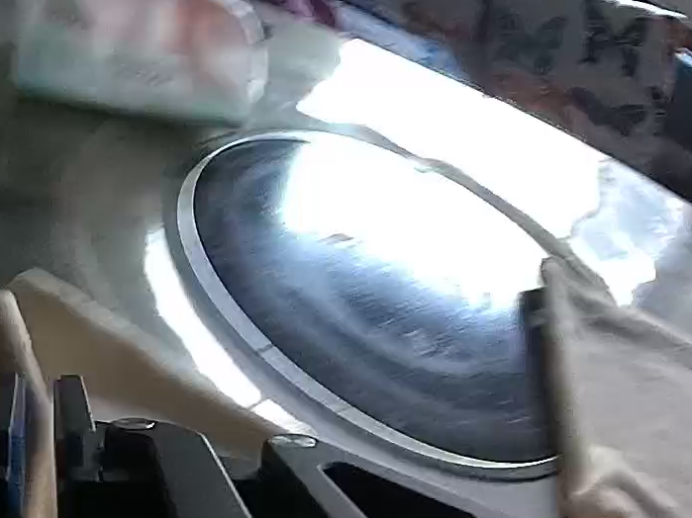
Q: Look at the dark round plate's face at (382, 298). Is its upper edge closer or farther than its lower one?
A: Farther.
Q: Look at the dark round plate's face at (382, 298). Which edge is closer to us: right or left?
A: The left edge.
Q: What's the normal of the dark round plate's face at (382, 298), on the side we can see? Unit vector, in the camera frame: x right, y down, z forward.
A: x=0.42, y=-0.76, z=-0.50
